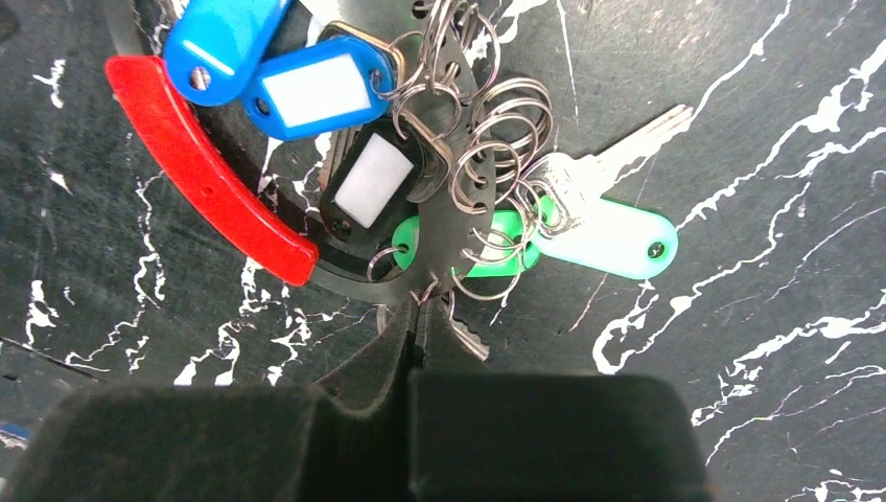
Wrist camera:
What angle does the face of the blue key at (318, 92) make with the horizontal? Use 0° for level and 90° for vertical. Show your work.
Normal (right, down, forward): [-0.18, 0.54, -0.82]
Up: [-0.08, 0.51, -0.86]
Result: 6°
